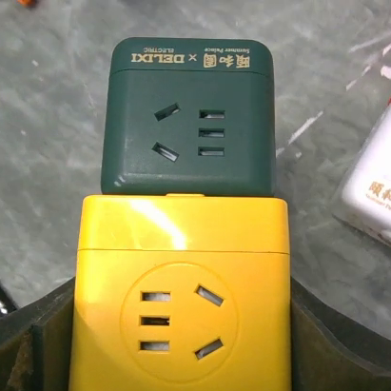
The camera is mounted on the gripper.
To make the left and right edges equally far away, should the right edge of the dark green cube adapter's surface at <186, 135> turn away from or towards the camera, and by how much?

turn it away from the camera by 5 degrees

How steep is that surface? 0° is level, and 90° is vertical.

21 degrees

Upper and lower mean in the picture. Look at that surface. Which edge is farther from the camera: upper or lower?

upper

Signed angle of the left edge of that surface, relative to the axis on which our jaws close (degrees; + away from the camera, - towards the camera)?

2

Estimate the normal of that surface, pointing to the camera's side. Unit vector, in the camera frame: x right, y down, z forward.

[-0.05, -0.36, -0.93]

